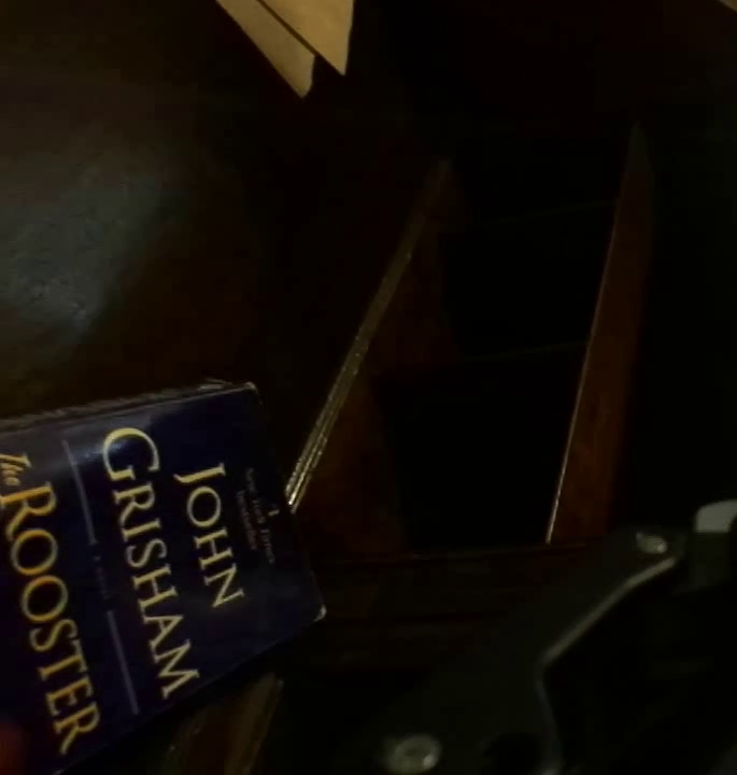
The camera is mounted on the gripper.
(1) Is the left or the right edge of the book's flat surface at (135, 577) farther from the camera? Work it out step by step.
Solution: Normal (right, down, forward): x=0.80, y=-0.13, z=-0.58
Result: right
